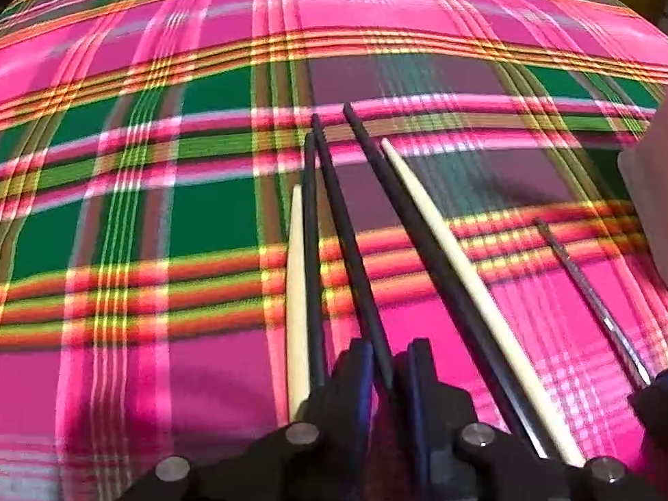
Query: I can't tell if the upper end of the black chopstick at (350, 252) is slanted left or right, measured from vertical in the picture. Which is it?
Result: left
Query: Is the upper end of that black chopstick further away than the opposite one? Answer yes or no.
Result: yes
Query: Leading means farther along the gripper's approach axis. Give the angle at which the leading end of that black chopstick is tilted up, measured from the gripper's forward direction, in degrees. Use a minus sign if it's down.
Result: 40
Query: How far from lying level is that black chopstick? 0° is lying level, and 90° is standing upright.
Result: 1°
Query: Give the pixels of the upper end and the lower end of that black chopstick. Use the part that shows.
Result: (313, 113) and (391, 390)
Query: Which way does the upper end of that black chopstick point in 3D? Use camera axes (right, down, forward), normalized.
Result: x=-0.21, y=-0.80, z=0.56
